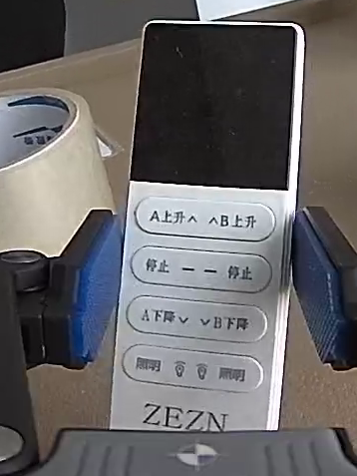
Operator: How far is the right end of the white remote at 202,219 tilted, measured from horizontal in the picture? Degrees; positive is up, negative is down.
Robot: -4
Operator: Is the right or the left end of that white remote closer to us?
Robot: The right end
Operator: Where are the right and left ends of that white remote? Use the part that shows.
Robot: 276,224 and 128,213
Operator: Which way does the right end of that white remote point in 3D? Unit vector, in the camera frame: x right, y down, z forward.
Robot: x=0.98, y=0.08, z=-0.20
